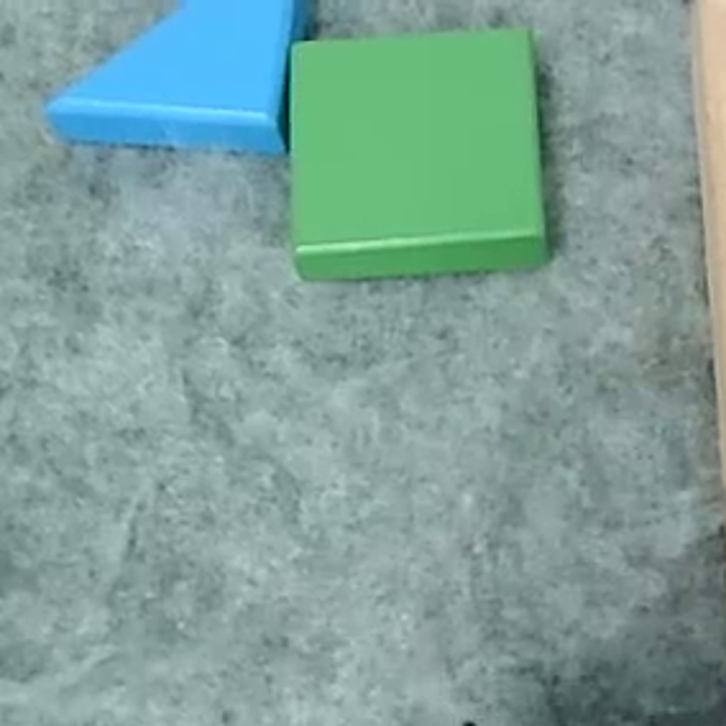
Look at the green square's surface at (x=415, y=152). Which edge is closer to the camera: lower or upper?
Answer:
The lower edge.
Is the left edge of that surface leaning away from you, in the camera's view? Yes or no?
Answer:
Yes.
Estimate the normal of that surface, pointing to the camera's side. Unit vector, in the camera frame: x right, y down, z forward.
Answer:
x=-0.19, y=-0.40, z=-0.90
